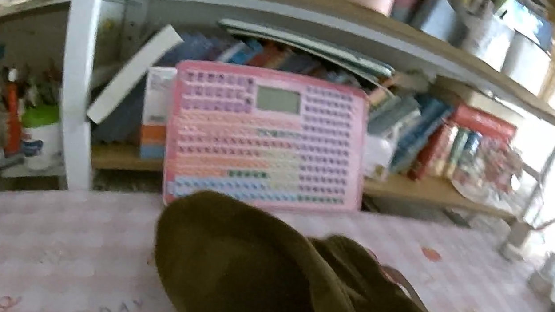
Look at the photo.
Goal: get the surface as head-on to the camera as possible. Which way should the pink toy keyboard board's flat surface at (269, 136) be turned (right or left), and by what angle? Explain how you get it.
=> Normal (right, down, forward): x=0.32, y=-0.08, z=-0.94
Result: turn it 18 degrees left
